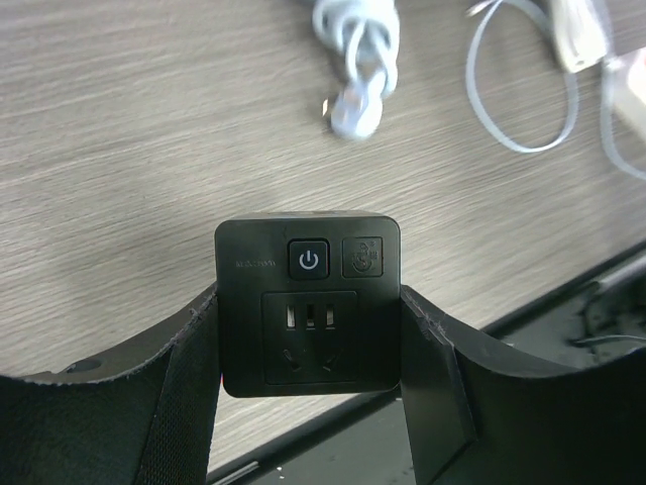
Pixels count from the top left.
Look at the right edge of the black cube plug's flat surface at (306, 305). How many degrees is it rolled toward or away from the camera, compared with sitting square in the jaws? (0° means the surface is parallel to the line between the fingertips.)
Away by 2°.
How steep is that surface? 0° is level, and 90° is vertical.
18°.
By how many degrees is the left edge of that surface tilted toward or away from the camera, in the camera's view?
Toward by 1°.
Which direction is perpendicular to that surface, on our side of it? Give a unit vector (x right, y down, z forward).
(0.05, 0.06, -1.00)
